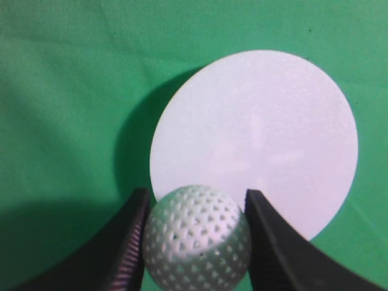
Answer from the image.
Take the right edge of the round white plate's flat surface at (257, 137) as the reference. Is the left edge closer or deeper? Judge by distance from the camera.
Closer.
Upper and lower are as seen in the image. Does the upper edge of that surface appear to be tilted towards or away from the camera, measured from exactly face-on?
Towards.
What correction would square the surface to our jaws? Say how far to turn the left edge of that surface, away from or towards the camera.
Turn it 6° away from the camera.
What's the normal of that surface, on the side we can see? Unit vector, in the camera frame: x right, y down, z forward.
[0.10, 0.21, -0.97]
